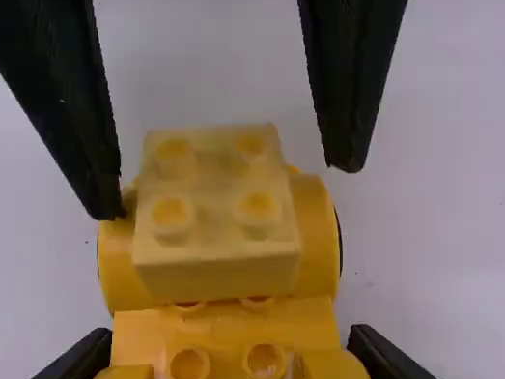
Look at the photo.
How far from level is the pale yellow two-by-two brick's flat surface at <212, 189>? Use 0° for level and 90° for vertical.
4°
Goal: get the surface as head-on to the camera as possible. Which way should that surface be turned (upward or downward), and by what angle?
Turn it down by 31°
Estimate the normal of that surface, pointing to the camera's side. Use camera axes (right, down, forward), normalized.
(0.02, -0.52, -0.86)
